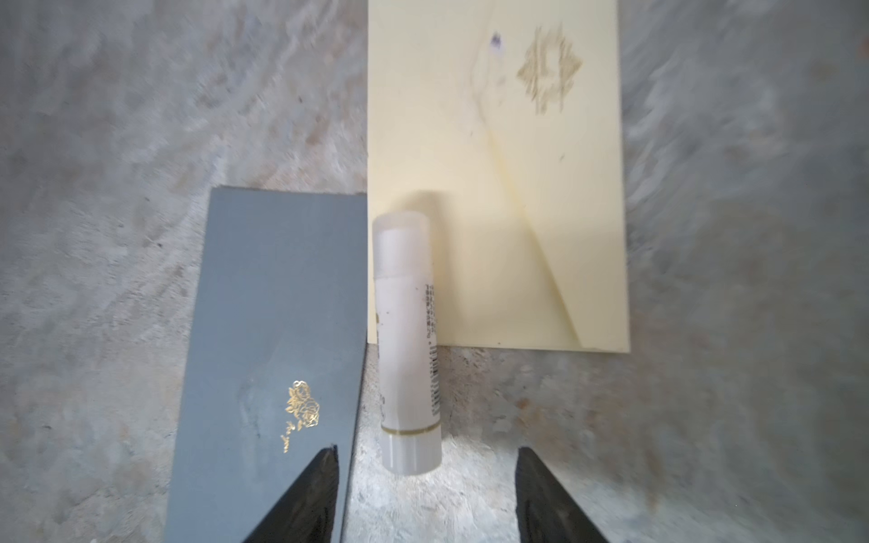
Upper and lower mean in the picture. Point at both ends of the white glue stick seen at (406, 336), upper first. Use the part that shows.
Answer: (398, 211) and (414, 475)
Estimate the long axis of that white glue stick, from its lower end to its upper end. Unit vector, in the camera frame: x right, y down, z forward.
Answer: [-0.07, -1.00, 0.06]
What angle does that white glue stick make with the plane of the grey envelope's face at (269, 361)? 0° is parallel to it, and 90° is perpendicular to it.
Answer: 5°
